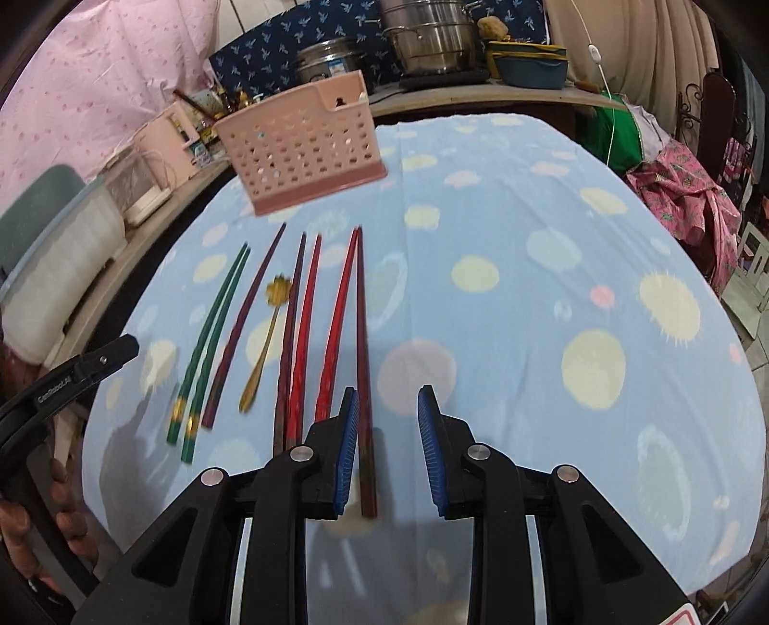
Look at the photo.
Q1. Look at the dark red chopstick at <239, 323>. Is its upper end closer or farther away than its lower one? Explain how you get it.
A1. Ends: upper <285, 223>; lower <205, 428>
Axis, lower to upper (right, down, forward): x=0.05, y=-0.77, z=0.63
Result: Farther away.

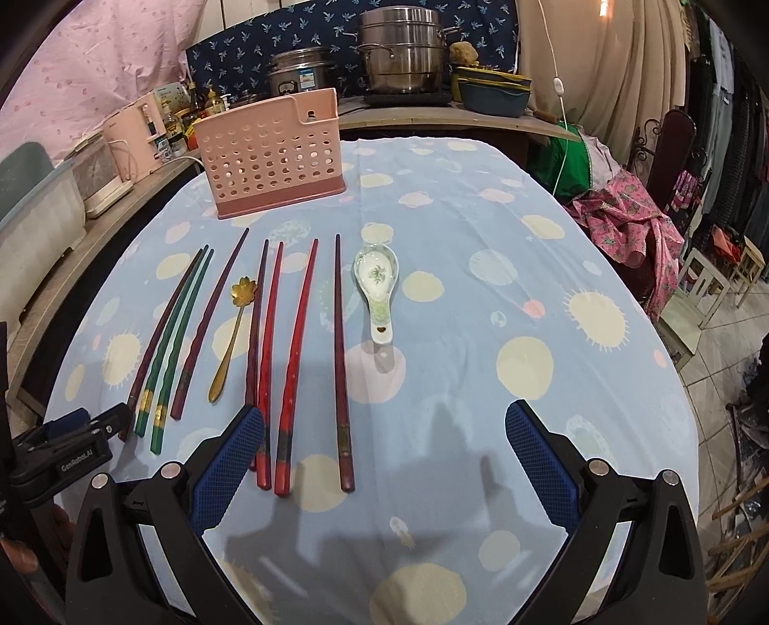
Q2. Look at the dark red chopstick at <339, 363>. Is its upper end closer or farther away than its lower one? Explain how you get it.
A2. Ends: upper <338, 233>; lower <348, 492>
Axis, lower to upper (right, down, forward): x=-0.12, y=-0.73, z=0.67
Result: Farther away.

